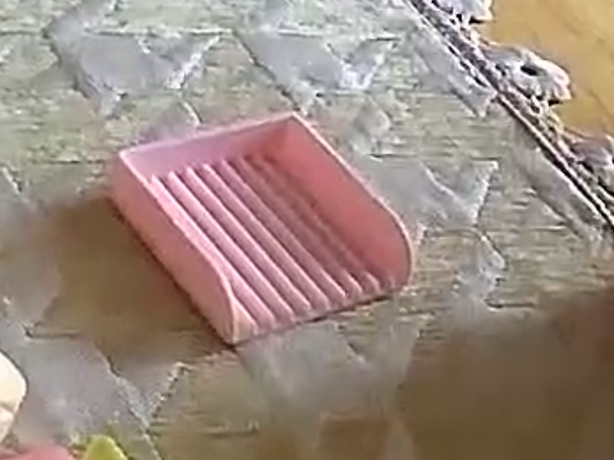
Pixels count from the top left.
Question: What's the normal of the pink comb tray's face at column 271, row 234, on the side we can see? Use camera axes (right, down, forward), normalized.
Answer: (0.33, -0.71, -0.62)

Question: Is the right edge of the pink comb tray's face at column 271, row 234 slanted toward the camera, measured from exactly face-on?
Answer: No

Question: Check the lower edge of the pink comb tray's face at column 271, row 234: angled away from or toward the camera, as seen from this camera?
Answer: Toward

